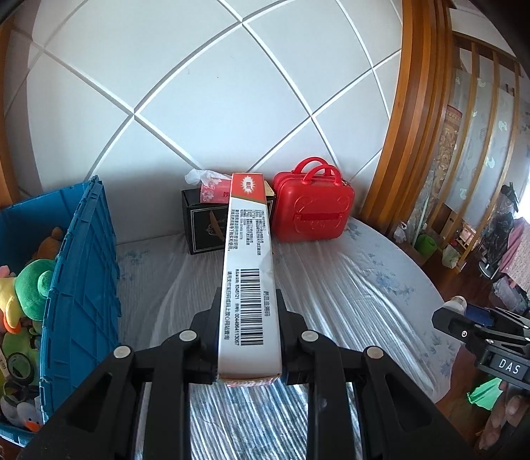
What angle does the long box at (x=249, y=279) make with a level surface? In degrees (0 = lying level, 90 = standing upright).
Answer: 7 degrees
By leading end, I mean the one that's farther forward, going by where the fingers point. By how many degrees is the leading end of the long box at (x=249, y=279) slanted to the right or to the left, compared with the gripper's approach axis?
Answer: 0 degrees
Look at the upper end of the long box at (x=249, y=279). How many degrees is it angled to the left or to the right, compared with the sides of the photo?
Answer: 0 degrees
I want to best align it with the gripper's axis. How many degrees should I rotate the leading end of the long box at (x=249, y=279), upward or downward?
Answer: turn it 31 degrees downward
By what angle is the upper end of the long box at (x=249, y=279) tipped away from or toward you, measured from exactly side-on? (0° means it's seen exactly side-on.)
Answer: 44 degrees away from me
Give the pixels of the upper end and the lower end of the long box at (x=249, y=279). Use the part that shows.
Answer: (x=248, y=173) and (x=249, y=385)
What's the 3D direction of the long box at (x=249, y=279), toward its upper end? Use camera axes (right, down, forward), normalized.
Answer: (-0.06, -0.69, 0.72)
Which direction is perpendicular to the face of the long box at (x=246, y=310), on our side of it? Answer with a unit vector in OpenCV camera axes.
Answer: (0.05, -0.73, -0.68)
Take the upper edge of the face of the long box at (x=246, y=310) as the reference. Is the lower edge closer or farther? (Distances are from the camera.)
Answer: closer
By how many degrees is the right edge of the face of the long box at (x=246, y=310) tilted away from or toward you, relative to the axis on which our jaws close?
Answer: 2 degrees toward me
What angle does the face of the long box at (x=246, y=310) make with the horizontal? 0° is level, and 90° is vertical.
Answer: 9 degrees
